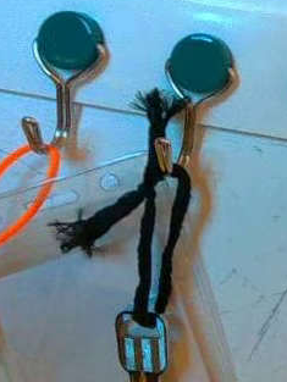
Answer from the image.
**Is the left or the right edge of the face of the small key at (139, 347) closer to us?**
Right.

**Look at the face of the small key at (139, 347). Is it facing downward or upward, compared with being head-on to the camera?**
Down.

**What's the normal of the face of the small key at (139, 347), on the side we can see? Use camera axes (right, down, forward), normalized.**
x=-0.54, y=0.16, z=-0.82

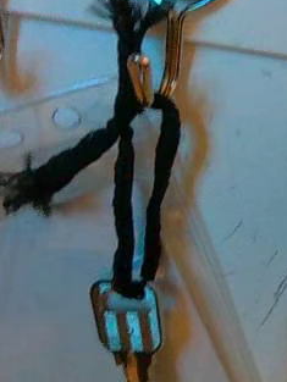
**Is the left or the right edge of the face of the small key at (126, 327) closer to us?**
Right.

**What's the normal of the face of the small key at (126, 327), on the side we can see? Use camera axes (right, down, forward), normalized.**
x=-0.48, y=0.25, z=-0.84

